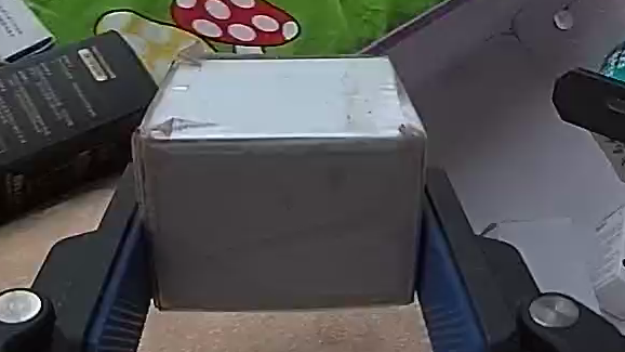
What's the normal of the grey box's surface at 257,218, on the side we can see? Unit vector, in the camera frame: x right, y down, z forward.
(0.07, 0.47, -0.88)
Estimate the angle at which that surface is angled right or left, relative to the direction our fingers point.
Right by 1°
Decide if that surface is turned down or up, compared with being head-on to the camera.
Down
